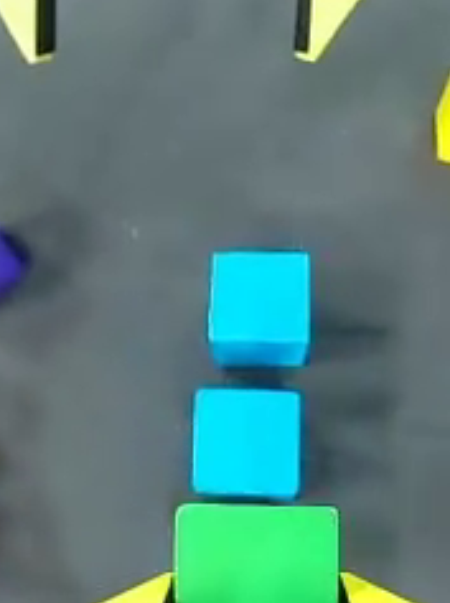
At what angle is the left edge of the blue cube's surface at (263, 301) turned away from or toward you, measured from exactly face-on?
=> Away by 1°.
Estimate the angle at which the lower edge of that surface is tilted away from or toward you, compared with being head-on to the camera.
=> Toward by 23°.
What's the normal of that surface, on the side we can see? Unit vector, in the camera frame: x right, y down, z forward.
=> x=-0.08, y=-0.39, z=-0.92
